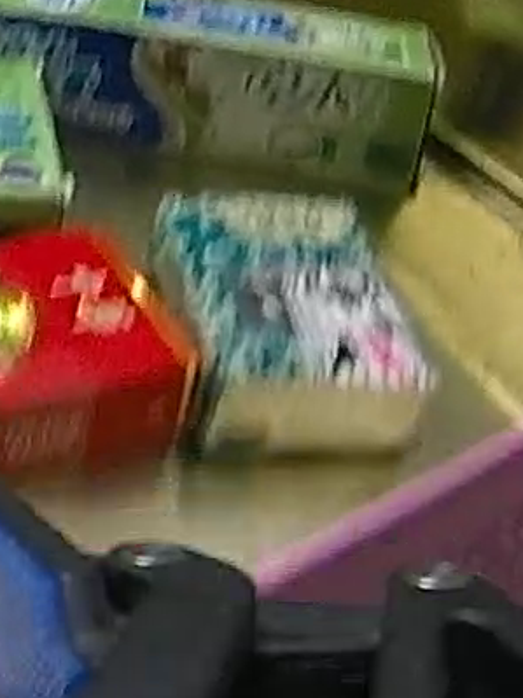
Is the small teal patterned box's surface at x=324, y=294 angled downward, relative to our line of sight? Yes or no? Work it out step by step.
Normal (right, down, forward): (0.23, -0.78, -0.58)
Result: No

